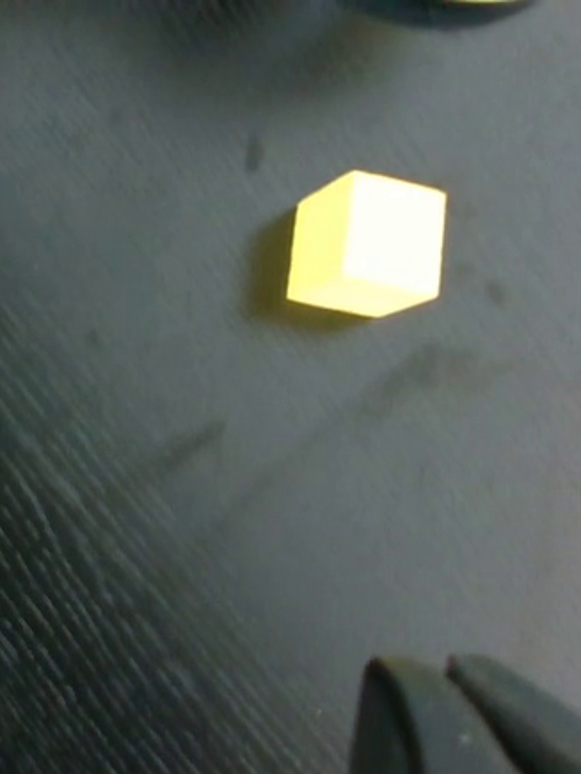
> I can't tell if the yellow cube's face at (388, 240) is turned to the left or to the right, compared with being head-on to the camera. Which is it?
right
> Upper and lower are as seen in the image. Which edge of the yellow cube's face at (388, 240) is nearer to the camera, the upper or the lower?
lower
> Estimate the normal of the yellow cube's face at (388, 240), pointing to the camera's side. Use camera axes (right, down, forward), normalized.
(0.50, -0.14, -0.86)
